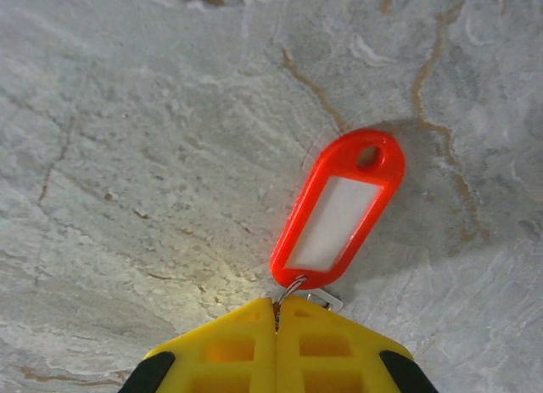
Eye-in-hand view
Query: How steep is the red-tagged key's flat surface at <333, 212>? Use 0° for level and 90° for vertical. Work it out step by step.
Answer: Normal (right, down, forward): x=0.18, y=0.61, z=-0.77
Up: x=0.20, y=0.61, z=-0.77
Result: 1 deg
